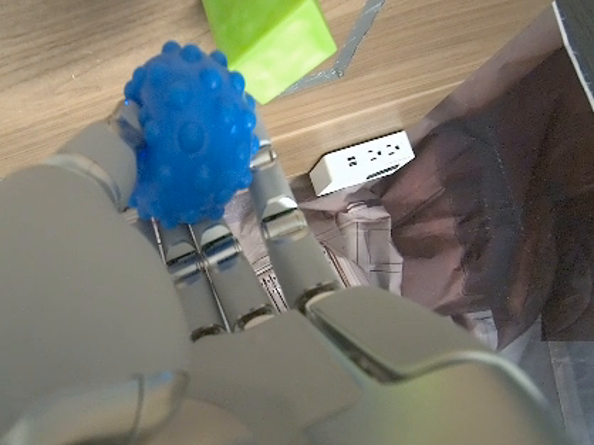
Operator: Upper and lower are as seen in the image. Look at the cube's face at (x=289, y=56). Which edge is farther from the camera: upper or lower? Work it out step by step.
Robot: Normal (right, down, forward): (0.32, 0.92, -0.21)
Result: the lower edge
